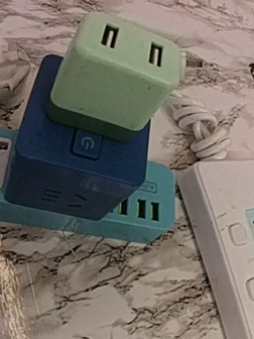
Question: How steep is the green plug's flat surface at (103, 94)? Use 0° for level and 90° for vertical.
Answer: 89 degrees

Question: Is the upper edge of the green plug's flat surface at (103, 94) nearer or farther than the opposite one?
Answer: nearer

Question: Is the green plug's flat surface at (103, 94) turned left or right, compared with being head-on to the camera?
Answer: left

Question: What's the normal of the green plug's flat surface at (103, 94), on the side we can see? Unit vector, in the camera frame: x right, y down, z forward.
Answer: x=-0.11, y=0.86, z=-0.49

